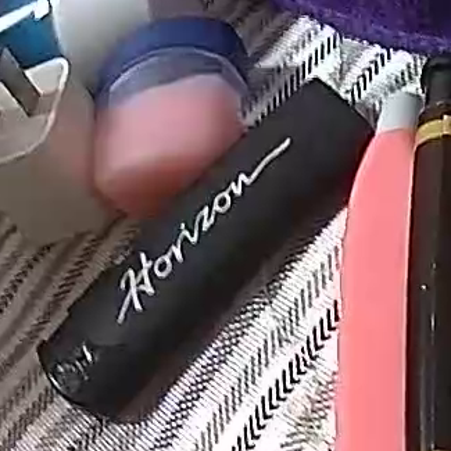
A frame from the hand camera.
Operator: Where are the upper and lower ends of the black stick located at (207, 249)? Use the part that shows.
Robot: (361, 104) and (65, 405)
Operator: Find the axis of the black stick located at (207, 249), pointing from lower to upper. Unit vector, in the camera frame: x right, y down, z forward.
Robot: (0.74, -0.68, 0.00)
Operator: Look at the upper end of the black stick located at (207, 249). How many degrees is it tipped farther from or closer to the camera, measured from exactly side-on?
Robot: Closer to the camera by 2 degrees
